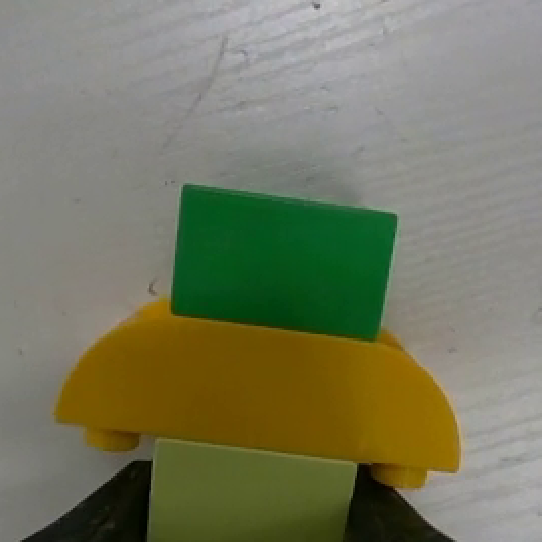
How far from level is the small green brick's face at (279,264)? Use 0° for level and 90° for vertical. 6°.
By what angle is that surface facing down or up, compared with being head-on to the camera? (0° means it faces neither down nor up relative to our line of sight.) Down by 9°.
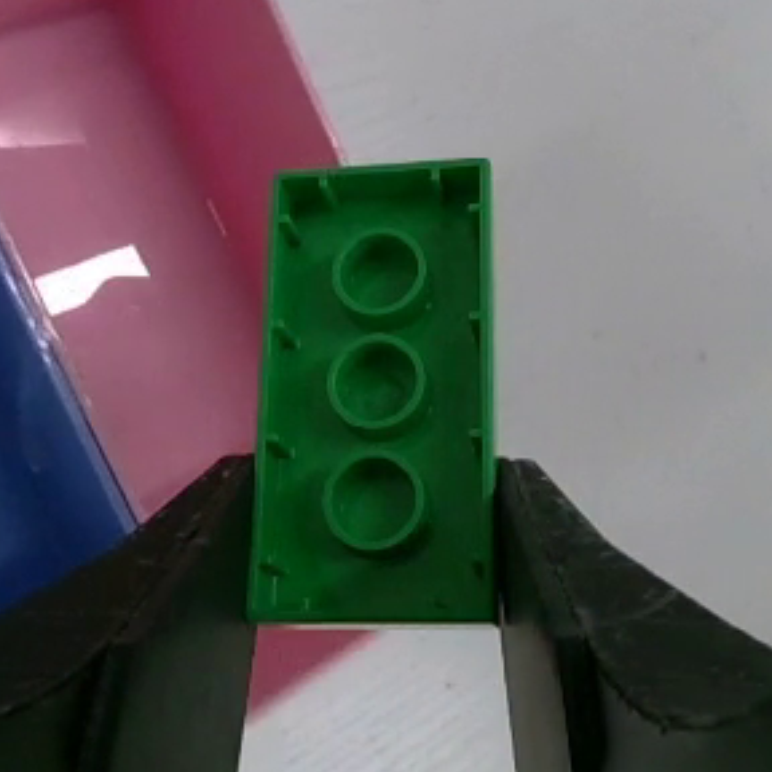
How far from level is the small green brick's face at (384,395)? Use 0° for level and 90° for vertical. 40°.
